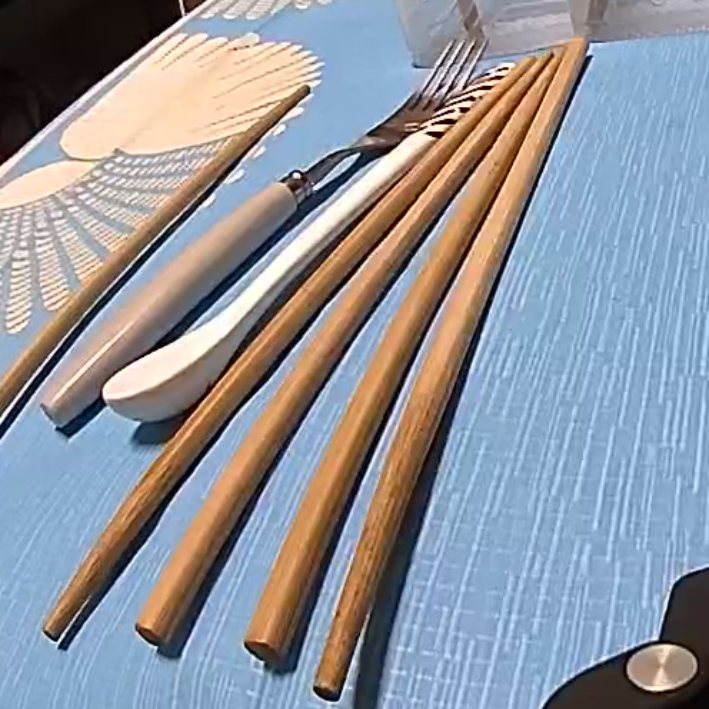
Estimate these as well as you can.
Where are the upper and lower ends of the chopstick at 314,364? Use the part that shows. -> 509,103 and 151,643
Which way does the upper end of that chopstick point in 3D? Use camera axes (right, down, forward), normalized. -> x=0.44, y=-0.64, z=0.63
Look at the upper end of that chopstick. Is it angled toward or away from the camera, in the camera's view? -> away from the camera
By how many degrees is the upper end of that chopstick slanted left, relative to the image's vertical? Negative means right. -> -34
